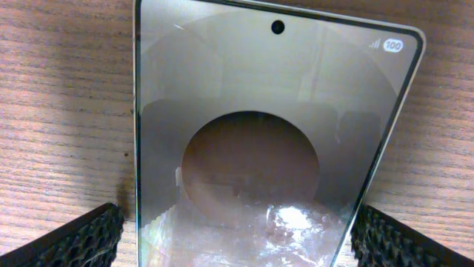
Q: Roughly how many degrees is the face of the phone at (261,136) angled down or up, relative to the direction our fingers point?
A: 4 degrees up
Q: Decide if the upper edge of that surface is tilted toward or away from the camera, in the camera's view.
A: toward the camera
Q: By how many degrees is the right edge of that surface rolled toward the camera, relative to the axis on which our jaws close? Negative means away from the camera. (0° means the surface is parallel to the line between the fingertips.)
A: 1
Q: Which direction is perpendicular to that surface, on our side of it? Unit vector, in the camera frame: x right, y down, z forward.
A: [-0.03, 0.38, -0.93]
